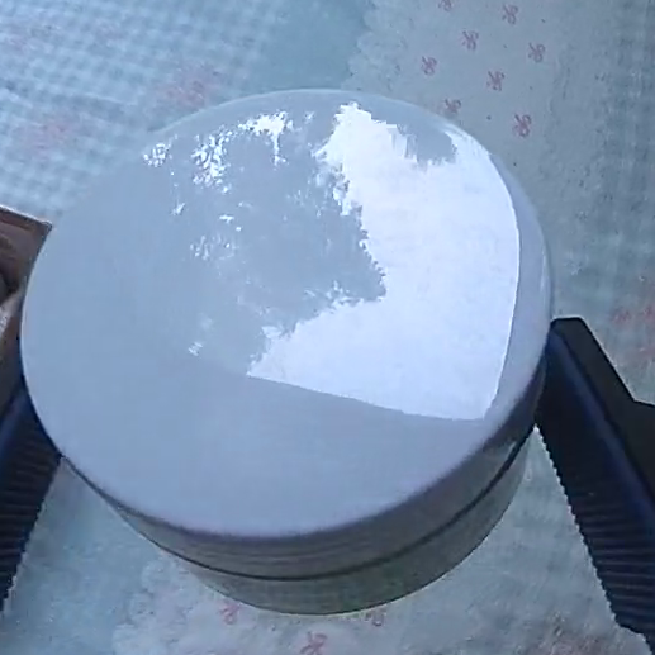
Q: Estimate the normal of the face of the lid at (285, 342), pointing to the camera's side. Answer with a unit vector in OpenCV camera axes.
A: (-0.18, -0.29, -0.94)
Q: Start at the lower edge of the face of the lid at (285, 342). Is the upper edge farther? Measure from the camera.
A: yes
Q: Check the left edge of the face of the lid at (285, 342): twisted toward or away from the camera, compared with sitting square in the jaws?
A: away from the camera
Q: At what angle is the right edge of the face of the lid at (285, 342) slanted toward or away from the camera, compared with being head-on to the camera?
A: 14 degrees toward the camera
